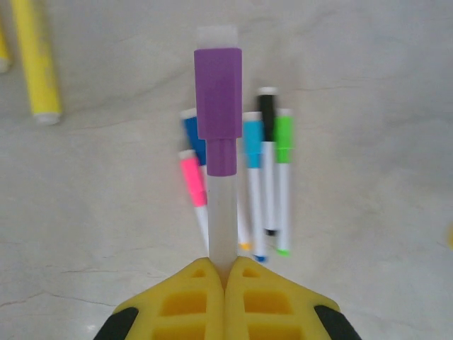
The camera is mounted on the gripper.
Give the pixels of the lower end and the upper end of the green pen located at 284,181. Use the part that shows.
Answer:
284,255 and 283,109
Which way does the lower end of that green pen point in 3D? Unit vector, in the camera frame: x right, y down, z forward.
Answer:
[0.02, 1.00, 0.07]
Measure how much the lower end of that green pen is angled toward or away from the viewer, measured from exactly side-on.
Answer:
7 deg away
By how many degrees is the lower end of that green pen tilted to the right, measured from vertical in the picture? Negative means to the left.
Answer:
0
